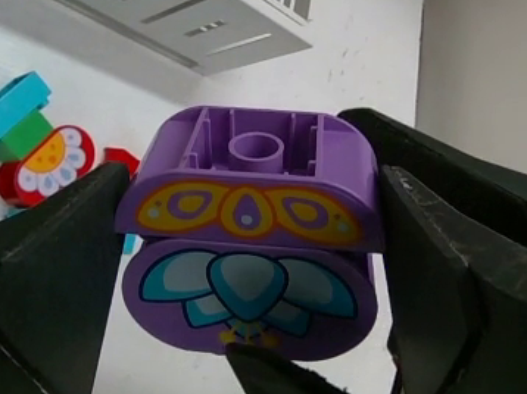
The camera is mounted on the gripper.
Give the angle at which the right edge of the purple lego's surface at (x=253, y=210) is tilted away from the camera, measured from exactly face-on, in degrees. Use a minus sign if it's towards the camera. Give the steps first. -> Normal (right, down, forward): x=-0.11, y=0.55, z=-0.83
Result: -9
